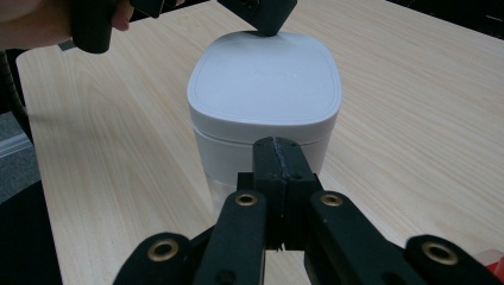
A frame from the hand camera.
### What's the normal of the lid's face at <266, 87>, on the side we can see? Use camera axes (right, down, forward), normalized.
(0.01, -0.63, -0.78)

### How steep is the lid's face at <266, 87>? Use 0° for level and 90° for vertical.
3 degrees

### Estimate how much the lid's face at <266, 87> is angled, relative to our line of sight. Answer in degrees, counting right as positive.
4

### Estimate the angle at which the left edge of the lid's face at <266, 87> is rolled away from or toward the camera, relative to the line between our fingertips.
0 degrees

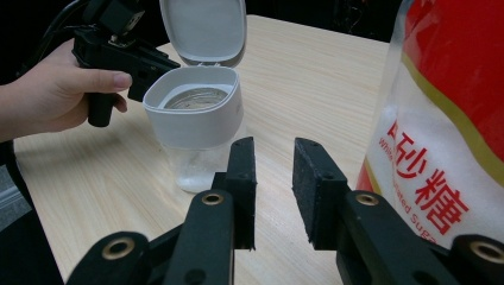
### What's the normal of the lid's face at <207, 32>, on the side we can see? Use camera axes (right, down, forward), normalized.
(-0.23, 0.54, -0.81)

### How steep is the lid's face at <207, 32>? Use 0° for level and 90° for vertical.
81 degrees

